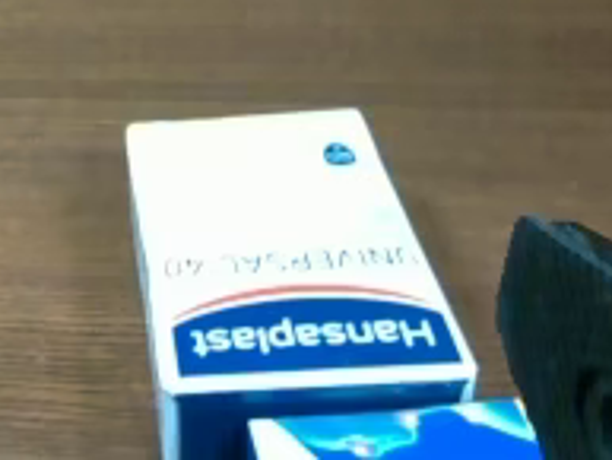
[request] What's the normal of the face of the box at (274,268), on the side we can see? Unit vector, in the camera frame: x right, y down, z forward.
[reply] [0.07, -0.72, -0.69]
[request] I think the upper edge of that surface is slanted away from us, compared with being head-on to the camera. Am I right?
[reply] yes
